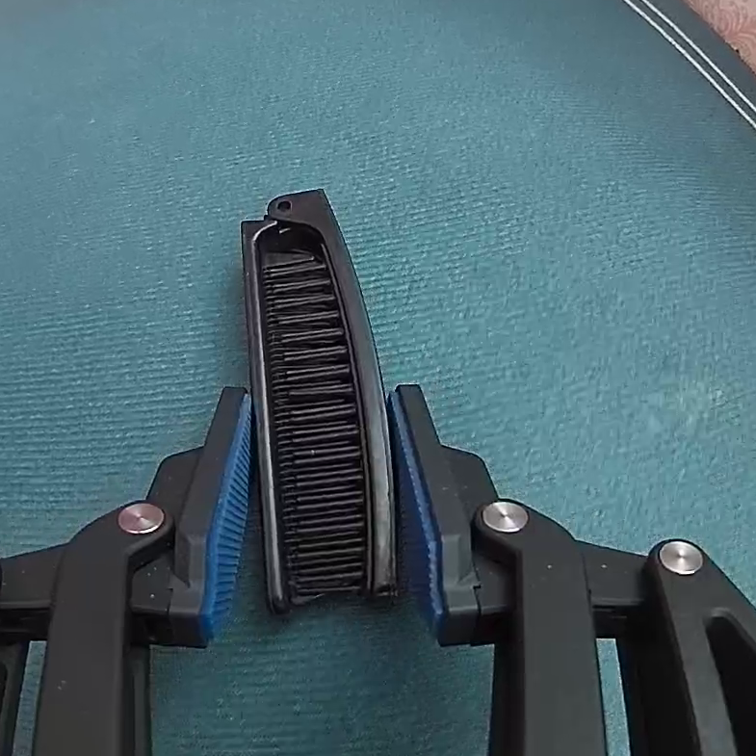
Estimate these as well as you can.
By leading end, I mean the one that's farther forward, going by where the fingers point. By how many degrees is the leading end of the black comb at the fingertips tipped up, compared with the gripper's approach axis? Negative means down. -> 34
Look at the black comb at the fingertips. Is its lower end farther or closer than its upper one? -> closer
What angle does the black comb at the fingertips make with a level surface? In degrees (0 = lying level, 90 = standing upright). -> 0 degrees
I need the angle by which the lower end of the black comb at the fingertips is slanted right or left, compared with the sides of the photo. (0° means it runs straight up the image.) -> right by 8 degrees
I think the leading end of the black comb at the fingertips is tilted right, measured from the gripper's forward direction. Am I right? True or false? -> false
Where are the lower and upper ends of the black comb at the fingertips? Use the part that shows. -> (344, 605) and (286, 193)
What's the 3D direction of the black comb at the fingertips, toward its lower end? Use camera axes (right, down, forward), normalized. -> x=0.18, y=0.87, z=-0.46
